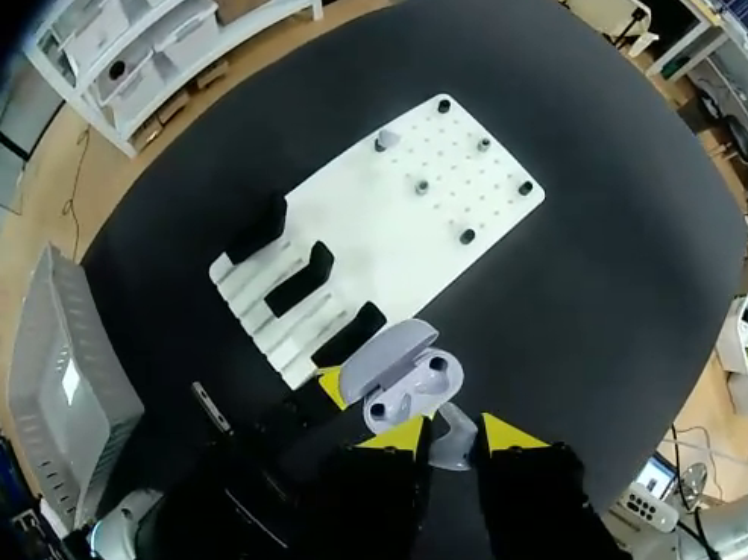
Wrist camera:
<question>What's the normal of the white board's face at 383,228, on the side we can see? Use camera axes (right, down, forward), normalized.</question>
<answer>[-0.03, -0.16, -0.99]</answer>
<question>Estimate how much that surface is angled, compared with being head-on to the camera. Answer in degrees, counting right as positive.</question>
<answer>0</answer>
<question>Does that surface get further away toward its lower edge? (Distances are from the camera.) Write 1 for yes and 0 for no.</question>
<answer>0</answer>
